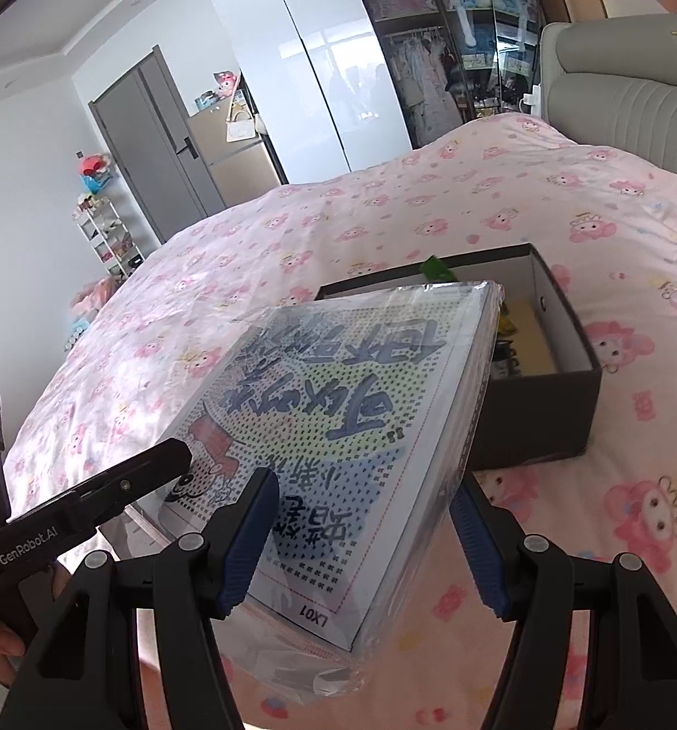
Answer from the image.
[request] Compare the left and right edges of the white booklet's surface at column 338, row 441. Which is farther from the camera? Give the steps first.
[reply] Normal (right, down, forward): [-0.42, -0.65, -0.63]
Result: left
